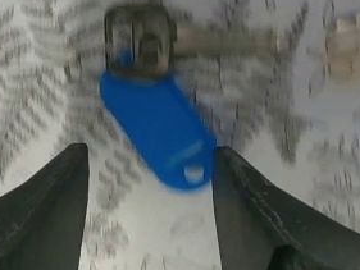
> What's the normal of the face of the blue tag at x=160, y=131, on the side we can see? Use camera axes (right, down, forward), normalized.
(-0.15, 0.36, -0.92)
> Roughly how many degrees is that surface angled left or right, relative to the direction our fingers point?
14° left
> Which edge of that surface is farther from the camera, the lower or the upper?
lower
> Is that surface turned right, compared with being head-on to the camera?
no
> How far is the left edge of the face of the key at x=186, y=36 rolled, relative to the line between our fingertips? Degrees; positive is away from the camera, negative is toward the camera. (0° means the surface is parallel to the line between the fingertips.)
5
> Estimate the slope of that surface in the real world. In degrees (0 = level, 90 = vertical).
10°
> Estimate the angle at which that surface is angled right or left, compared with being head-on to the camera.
1° left
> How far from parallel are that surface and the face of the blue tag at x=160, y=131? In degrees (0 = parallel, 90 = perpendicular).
10°
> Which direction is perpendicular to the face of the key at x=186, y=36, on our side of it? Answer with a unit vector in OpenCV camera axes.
(-0.04, 0.23, -0.97)
